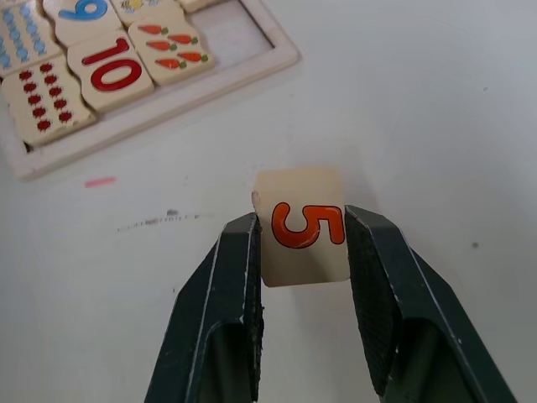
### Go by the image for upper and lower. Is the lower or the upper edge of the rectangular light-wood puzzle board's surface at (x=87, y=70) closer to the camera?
lower

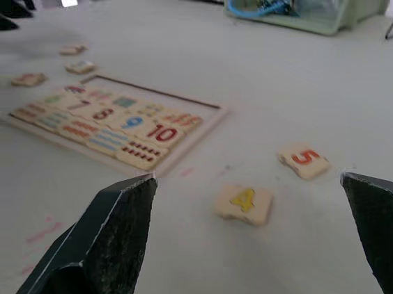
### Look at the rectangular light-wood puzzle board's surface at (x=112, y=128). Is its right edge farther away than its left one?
no

